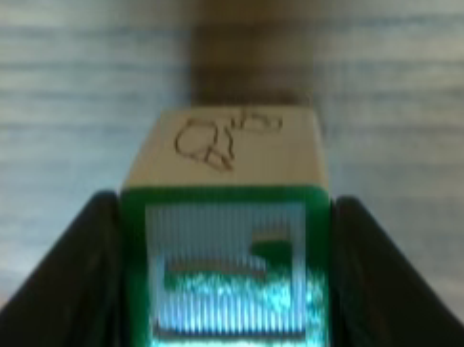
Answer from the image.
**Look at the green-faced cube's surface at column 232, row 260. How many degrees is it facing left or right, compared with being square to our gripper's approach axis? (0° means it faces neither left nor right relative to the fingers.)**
1° right.

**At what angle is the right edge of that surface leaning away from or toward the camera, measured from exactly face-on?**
1° toward the camera.

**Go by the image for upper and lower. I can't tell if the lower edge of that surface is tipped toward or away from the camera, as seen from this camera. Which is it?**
Away from the camera.

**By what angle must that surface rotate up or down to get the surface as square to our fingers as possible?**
Turn it 30° down.

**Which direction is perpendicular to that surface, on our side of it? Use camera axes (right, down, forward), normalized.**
(-0.01, 0.18, -0.98)

